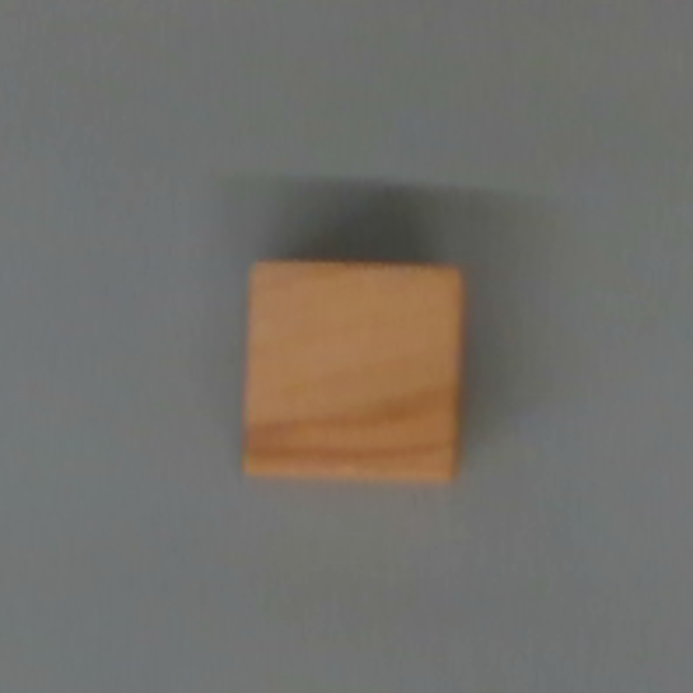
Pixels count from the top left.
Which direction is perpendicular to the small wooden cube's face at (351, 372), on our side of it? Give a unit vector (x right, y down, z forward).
x=0.05, y=-0.07, z=-1.00
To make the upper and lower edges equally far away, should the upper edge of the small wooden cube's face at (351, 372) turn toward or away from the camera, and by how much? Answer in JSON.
{"turn": "toward", "degrees": 3}
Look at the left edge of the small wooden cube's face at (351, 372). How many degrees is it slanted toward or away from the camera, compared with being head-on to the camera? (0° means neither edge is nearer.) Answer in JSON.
{"direction": "toward", "degrees": 3}
